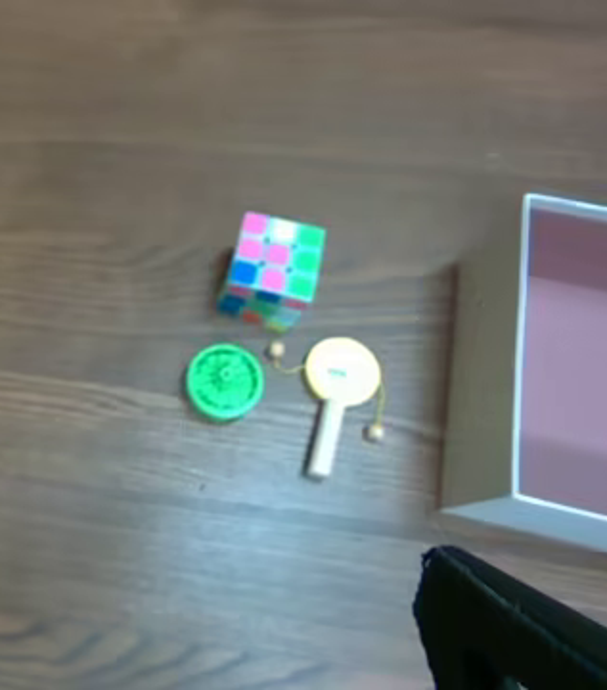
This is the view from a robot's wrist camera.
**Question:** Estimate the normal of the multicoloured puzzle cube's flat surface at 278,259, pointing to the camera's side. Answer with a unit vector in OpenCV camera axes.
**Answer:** x=0.23, y=-0.32, z=-0.92

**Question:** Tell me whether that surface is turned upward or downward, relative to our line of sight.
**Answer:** upward

